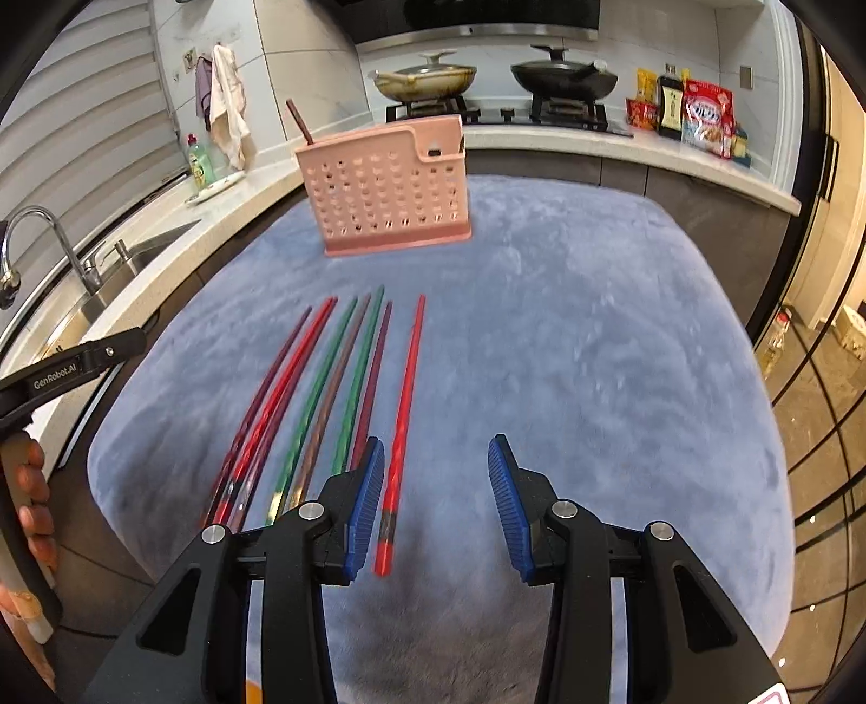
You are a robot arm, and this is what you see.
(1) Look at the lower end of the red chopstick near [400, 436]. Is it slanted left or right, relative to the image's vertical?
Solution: Left.
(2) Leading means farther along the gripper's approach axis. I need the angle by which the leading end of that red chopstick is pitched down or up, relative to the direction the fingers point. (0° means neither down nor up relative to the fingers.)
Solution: Up by 35°.
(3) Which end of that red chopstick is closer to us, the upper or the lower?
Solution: Lower.
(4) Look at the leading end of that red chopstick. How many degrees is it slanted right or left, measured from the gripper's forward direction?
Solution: Right by 5°.
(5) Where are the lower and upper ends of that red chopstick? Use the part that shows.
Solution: [381, 576] and [422, 294]
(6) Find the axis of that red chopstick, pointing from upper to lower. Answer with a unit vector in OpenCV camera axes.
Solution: (-0.08, 0.73, -0.67)
